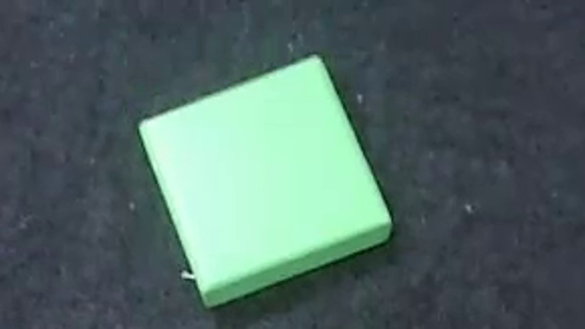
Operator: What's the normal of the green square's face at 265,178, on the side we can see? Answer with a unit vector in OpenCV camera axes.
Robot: [-0.03, -0.47, -0.88]
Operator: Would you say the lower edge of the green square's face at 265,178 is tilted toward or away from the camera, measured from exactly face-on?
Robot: Toward the camera
